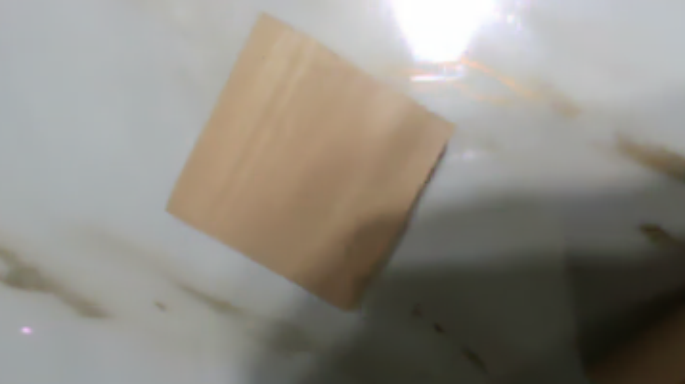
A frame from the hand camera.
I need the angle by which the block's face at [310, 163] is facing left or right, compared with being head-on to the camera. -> 8 deg left
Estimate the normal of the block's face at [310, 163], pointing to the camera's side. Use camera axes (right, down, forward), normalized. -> [-0.10, 0.08, -0.99]
